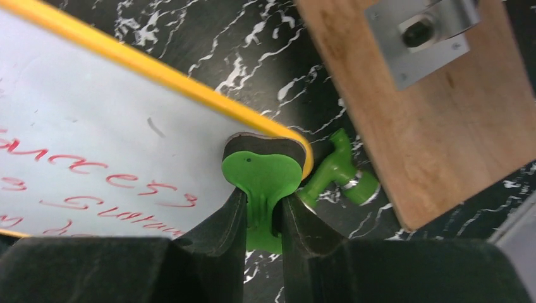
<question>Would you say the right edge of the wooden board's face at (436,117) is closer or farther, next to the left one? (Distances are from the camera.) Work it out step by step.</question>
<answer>Normal (right, down, forward): (0.12, 0.12, -0.99)
Result: farther</answer>
